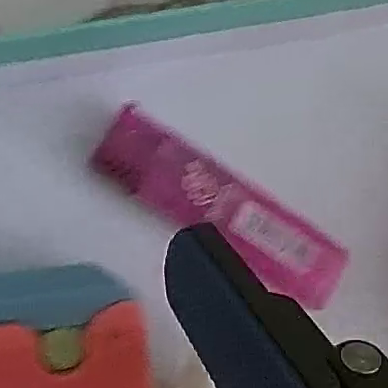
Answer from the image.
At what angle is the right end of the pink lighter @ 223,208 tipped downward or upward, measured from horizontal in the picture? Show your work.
Ends: right 339,283; left 105,133
Result: Down by 33 degrees.
